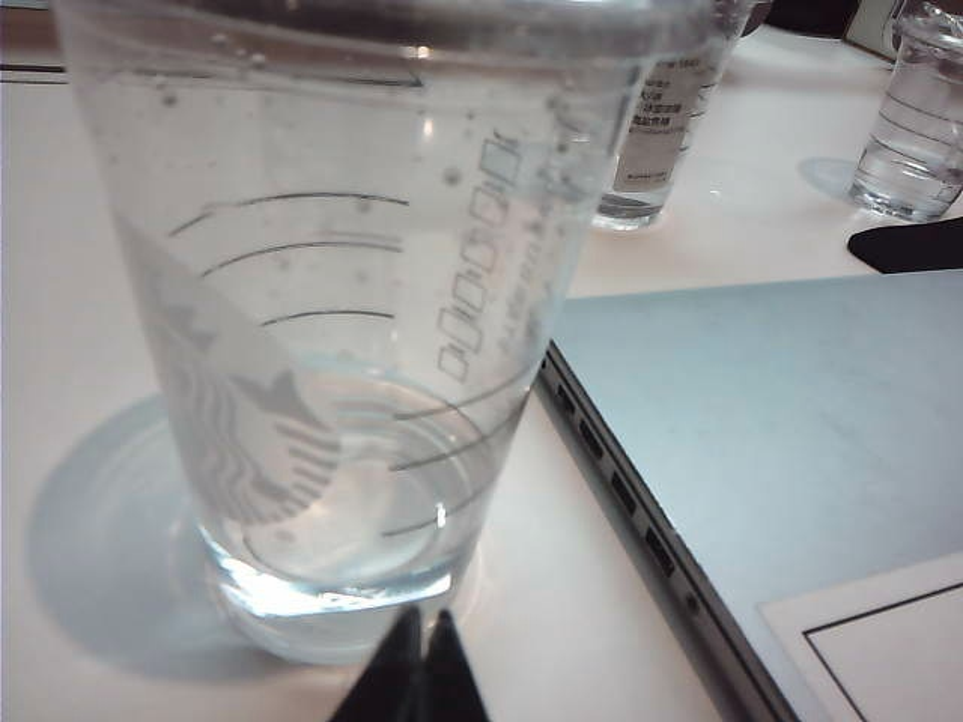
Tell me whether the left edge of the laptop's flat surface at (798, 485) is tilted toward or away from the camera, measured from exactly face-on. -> Toward.
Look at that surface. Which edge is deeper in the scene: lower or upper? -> Upper.
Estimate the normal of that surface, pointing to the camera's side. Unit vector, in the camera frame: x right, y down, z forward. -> [0.13, -0.78, -0.61]
